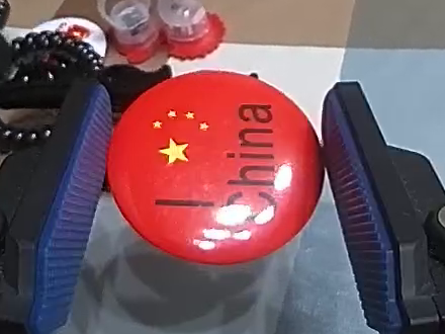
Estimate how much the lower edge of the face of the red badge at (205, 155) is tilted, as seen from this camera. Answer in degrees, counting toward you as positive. 32
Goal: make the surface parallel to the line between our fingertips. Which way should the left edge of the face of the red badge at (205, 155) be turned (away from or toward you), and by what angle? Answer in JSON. {"turn": "away", "degrees": 2}
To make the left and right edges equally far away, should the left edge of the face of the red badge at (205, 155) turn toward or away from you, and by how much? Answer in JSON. {"turn": "away", "degrees": 2}
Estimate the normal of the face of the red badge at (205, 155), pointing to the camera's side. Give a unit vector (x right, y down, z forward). (0.04, -0.51, -0.86)
